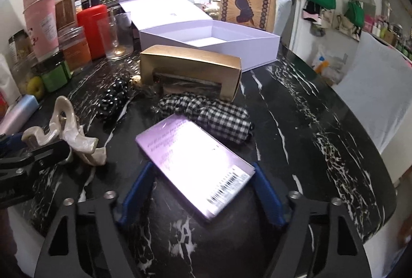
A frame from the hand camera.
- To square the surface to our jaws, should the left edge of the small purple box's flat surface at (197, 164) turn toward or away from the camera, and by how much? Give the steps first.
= Normal (right, down, forward): [0.00, -0.61, -0.79]
Line between the fingertips: [1.00, 0.00, 0.02]
Result: turn it 1 degree toward the camera
